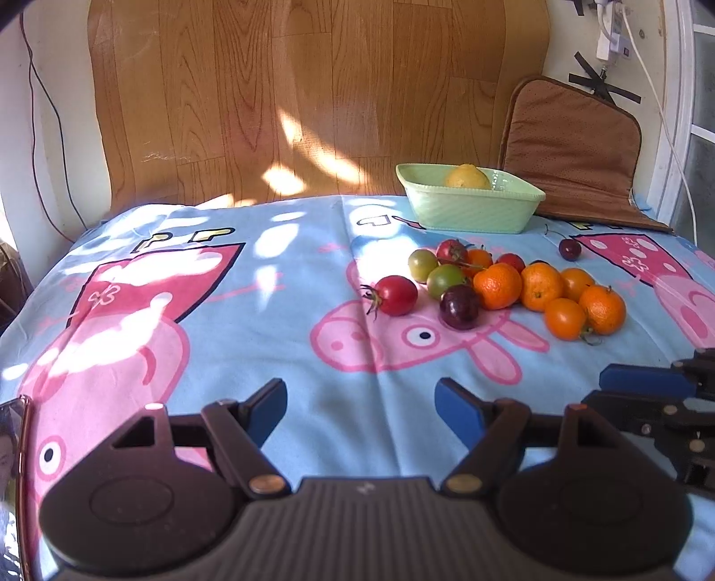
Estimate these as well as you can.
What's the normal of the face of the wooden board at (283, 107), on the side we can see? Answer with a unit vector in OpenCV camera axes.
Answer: x=0.08, y=0.60, z=-0.80
